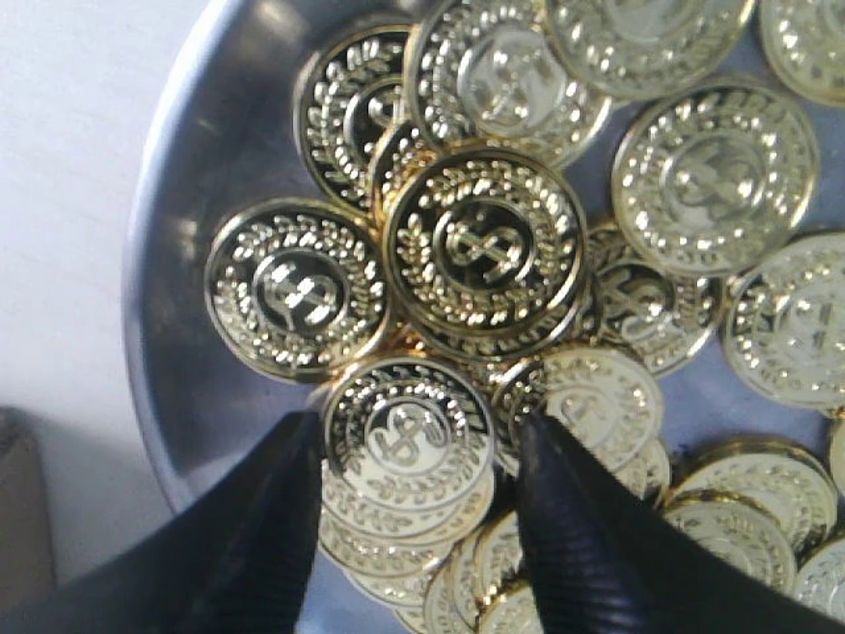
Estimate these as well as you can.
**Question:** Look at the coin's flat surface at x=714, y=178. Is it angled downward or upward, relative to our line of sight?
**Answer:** Down

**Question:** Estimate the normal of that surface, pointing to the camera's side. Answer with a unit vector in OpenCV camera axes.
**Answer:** [-0.05, 0.37, -0.93]

